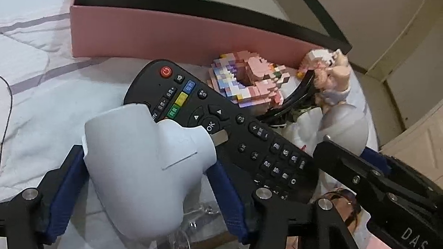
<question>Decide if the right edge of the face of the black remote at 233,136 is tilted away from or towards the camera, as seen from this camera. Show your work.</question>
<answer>Normal (right, down, forward): [0.31, -0.10, -0.95]
Result: away from the camera</answer>
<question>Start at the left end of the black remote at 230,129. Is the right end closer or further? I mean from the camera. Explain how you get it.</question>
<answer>Ends: right 314,192; left 142,67
Axis, left to right (right, down, forward): [0.80, 0.57, 0.20]
Result: further</answer>
